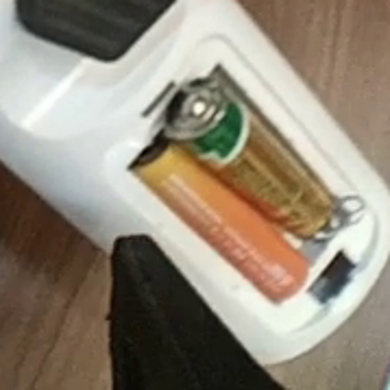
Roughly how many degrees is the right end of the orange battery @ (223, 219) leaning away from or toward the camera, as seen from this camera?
38° away from the camera.
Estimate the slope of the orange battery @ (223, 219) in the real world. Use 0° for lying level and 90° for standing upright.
27°.
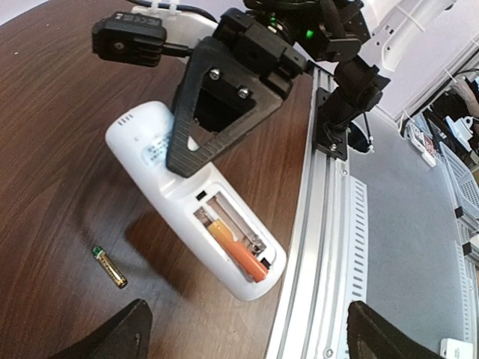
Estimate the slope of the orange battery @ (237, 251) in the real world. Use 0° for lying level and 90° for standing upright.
1°.
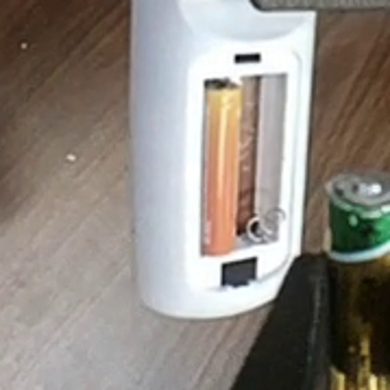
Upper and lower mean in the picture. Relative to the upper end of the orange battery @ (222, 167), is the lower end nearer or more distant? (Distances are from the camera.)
More distant.
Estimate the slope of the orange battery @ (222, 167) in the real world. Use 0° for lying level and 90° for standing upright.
19°.
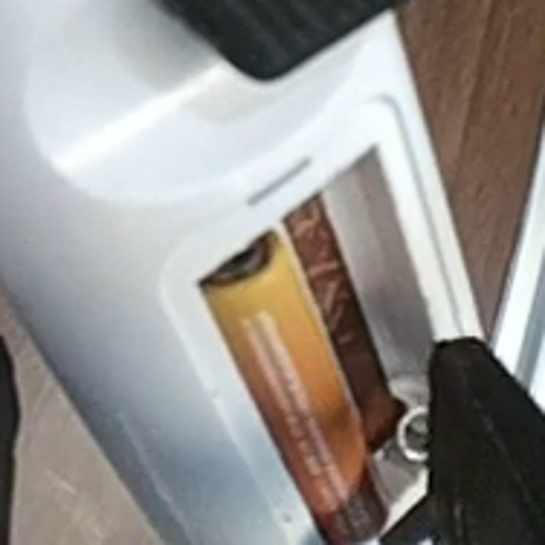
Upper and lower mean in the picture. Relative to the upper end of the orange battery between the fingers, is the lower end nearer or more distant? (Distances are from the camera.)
More distant.
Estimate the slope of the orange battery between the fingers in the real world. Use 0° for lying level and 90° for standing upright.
26°.
